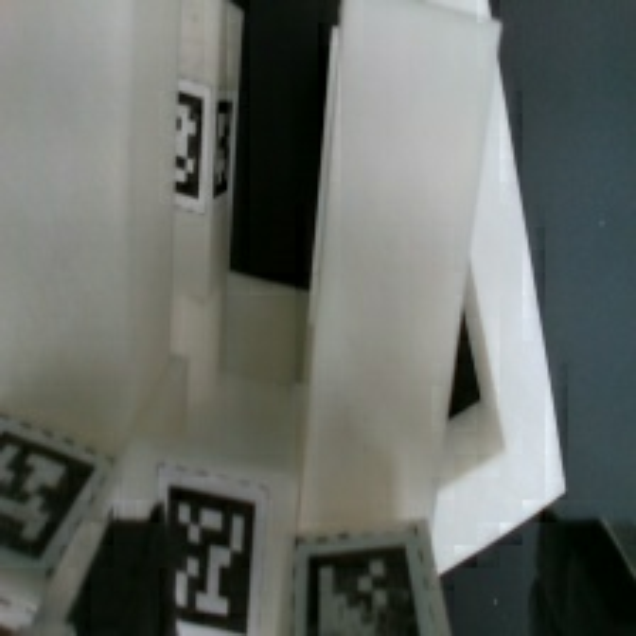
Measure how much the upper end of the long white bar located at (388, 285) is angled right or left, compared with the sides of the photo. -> Right by 7°
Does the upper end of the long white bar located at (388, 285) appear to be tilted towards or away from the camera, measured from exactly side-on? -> Towards the camera
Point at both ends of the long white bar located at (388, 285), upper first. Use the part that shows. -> (423, 0) and (355, 557)
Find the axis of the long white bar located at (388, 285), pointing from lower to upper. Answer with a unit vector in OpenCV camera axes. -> x=0.16, y=-0.95, z=-0.28
